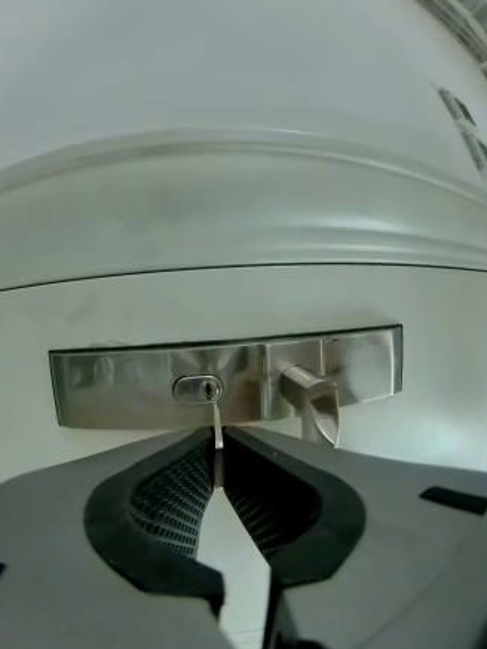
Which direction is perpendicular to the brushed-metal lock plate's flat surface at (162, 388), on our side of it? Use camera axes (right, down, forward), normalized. x=0.17, y=0.07, z=-0.98
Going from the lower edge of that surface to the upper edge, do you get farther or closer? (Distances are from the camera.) Closer.
